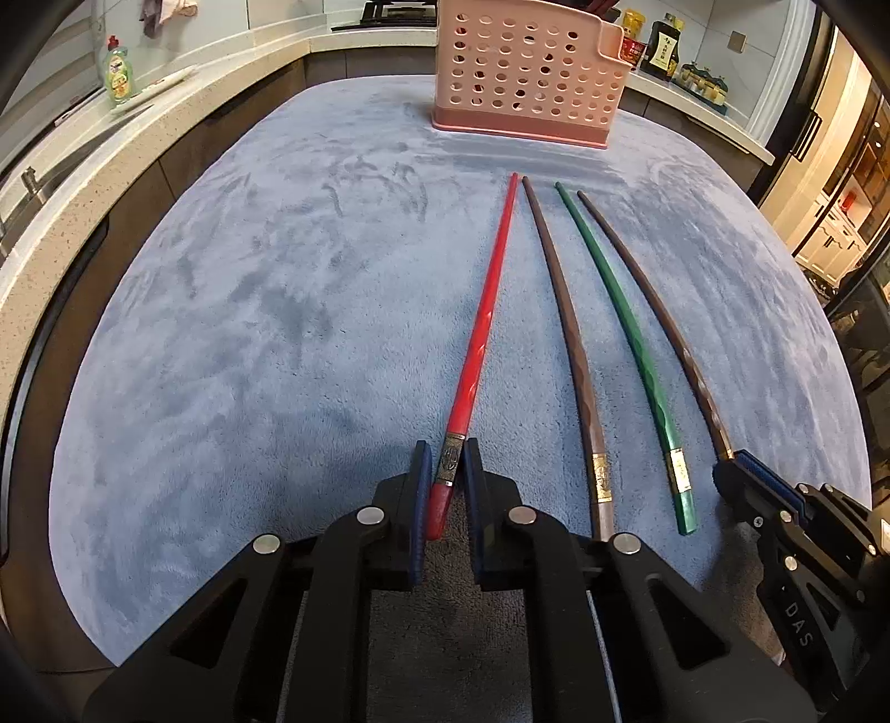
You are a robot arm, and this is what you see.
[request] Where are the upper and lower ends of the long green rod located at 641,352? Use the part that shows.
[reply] 556,182 and 689,533
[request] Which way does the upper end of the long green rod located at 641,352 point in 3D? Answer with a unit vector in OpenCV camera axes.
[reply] [-0.09, -0.87, 0.49]
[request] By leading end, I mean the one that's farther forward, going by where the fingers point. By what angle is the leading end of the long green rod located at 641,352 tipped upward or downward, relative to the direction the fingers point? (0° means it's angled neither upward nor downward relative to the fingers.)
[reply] Up by 45 degrees.
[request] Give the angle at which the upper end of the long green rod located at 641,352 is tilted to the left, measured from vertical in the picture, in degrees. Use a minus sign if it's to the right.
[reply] 21
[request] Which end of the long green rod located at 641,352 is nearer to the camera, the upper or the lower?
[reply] Lower.
